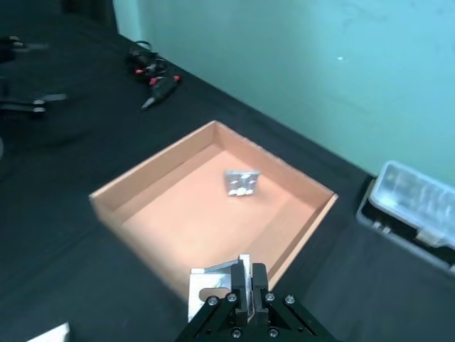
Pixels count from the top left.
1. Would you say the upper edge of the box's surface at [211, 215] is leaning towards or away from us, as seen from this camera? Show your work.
Normal (right, down, forward): [0.14, -0.68, -0.72]
Result: Away from us.
